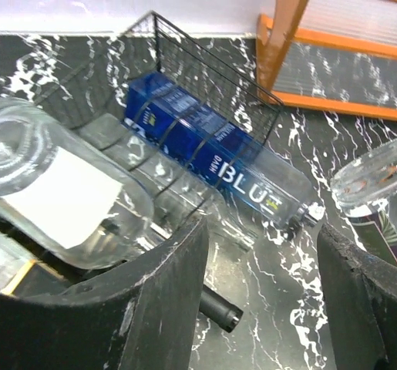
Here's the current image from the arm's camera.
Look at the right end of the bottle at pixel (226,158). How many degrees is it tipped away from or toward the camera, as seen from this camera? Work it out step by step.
Ends: right (318,221); left (126,89)
Axis, left to right (right, down, forward): [0.80, 0.56, -0.18]
Result: 10 deg toward.
